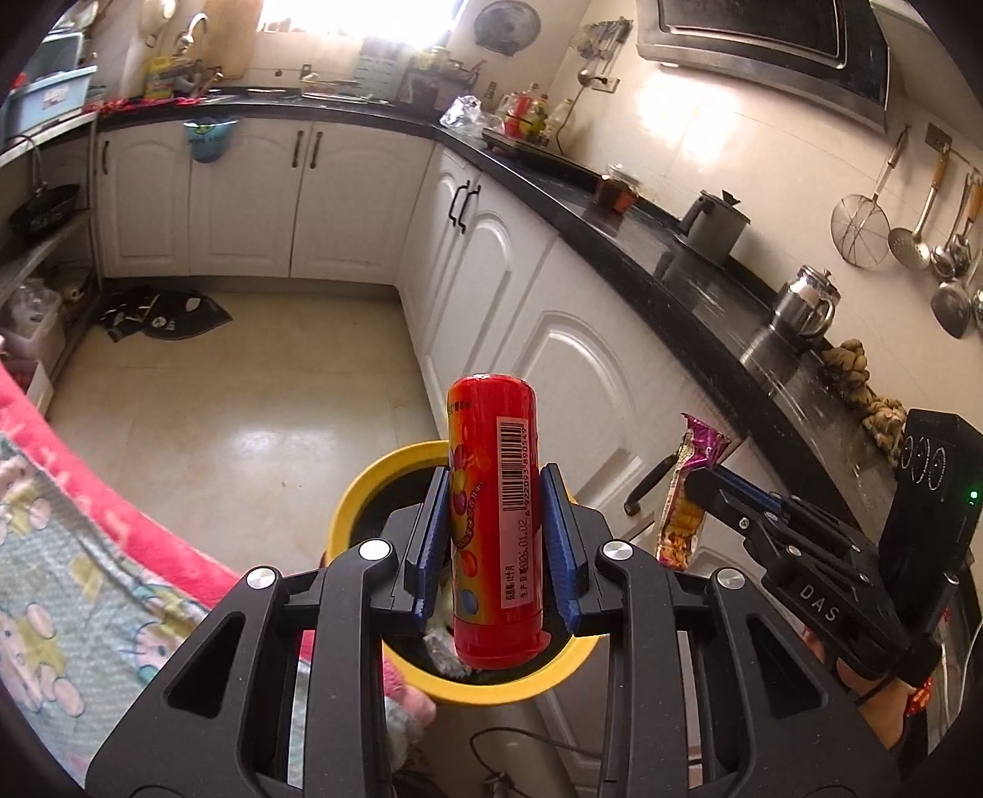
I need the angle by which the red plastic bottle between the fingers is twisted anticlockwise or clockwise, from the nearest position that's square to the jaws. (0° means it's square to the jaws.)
Anticlockwise by 3 deg
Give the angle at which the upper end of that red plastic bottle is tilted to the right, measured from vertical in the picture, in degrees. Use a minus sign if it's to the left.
-2
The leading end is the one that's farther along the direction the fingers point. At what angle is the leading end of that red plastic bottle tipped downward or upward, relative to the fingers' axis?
Up by 58 deg
